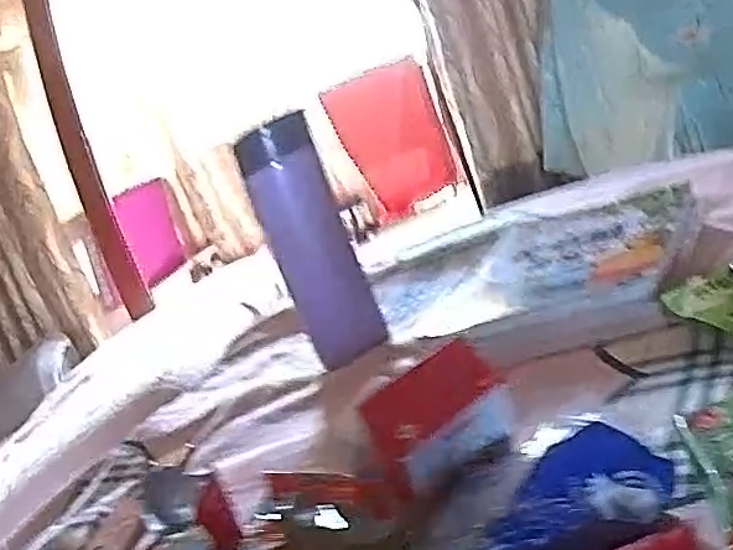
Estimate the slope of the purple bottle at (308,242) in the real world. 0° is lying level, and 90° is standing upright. 87 deg
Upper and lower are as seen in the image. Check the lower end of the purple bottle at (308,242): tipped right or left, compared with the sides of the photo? right
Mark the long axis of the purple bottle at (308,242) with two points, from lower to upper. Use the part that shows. (359,357) and (263,124)
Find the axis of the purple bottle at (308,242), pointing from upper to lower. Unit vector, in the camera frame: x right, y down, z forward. x=0.42, y=0.89, z=0.18
